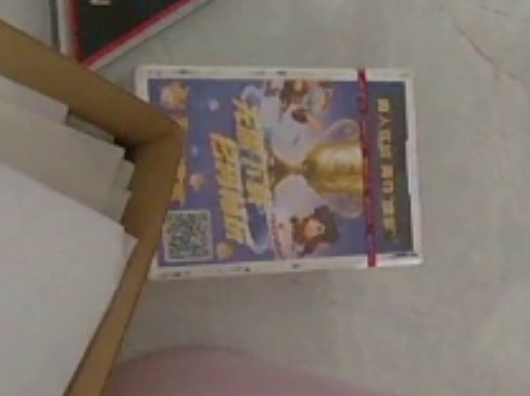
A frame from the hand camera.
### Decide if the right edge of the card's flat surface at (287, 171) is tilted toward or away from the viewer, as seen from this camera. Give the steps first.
Normal (right, down, forward): (0.38, -0.06, -0.92)
Result: away from the viewer

